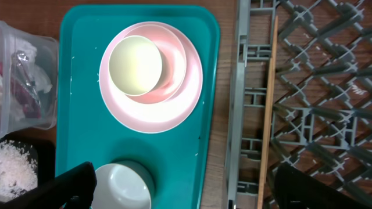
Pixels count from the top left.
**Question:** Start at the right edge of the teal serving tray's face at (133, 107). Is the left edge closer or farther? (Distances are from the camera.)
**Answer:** farther

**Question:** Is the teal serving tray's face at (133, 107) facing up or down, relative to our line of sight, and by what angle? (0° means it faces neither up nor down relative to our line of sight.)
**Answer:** down by 6°

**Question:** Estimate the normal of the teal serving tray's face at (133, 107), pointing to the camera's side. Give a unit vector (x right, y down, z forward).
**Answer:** x=-0.22, y=0.07, z=-0.97

